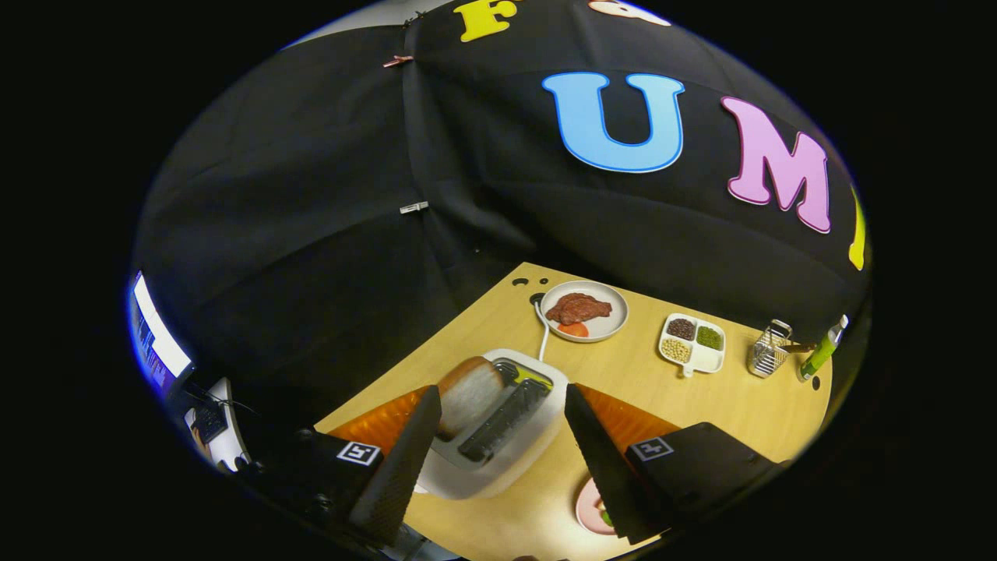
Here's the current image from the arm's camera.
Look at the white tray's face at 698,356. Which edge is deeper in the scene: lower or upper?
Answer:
Upper
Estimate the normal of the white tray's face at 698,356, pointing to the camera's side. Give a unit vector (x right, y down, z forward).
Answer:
(-0.13, -0.83, -0.54)
